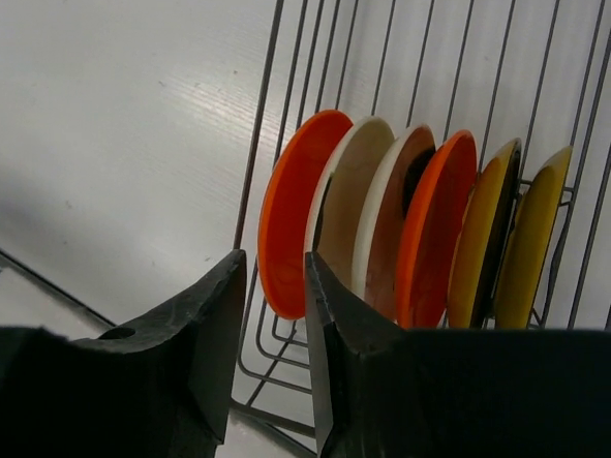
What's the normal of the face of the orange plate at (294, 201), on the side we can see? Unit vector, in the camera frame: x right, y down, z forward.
x=0.71, y=0.16, z=-0.68
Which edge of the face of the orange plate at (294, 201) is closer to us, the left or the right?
left
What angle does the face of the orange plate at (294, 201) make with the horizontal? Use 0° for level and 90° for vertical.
56 degrees
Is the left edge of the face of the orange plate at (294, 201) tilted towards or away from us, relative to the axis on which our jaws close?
towards
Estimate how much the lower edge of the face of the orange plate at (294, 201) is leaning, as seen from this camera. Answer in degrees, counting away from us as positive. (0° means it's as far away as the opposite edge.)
9
